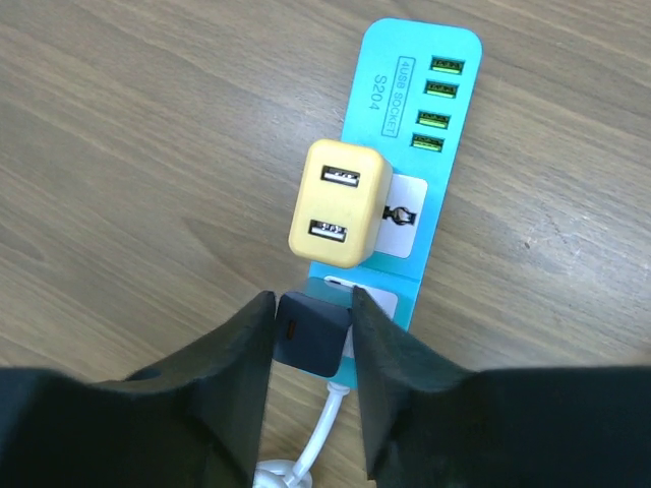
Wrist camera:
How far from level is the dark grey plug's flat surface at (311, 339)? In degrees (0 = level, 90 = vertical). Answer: 2°.
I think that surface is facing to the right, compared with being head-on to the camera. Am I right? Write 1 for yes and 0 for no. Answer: 0
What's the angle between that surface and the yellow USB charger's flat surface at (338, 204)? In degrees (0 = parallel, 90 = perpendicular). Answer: 2°.
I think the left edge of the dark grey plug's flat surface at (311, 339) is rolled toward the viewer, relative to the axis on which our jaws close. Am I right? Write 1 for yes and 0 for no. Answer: 0
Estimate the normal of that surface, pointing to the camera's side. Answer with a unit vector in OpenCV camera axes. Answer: (-0.25, 0.06, -0.97)
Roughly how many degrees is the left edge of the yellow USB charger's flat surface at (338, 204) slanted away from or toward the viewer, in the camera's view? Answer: 11° away.
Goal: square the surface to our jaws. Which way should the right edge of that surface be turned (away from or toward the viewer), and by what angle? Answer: Turn it 12° away from the viewer.
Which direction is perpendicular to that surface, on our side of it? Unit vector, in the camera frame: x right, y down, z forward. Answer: (-0.22, 0.06, -0.97)
